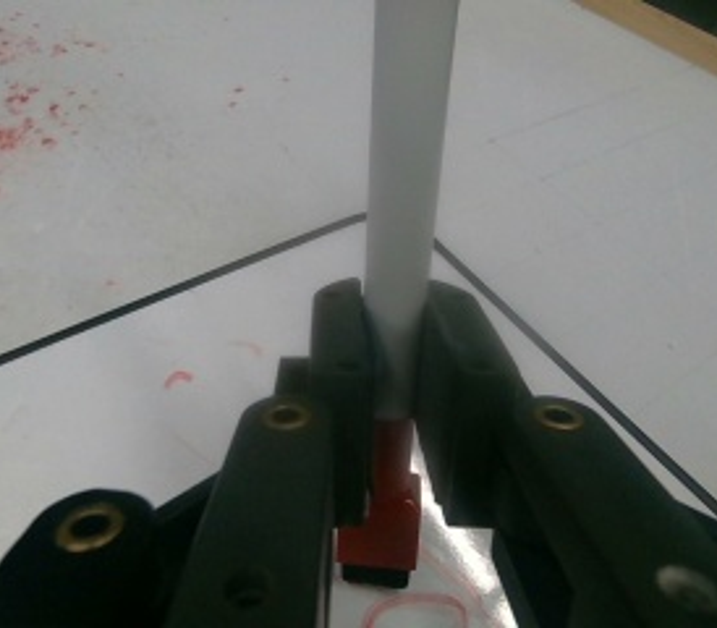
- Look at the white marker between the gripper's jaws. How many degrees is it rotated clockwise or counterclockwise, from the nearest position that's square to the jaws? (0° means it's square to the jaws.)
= 0°
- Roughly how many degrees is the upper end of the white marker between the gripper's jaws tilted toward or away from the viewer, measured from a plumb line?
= 23° away
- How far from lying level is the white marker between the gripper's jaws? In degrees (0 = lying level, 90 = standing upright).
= 66°
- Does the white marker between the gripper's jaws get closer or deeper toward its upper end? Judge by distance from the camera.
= Closer
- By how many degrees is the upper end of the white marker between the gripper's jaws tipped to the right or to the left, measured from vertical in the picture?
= 4° right
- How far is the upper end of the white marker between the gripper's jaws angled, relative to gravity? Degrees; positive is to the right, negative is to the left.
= -9
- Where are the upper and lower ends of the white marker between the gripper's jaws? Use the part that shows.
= (417, 0) and (391, 418)
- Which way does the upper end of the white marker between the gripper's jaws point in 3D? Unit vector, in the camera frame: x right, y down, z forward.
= [0.03, -0.90, -0.44]
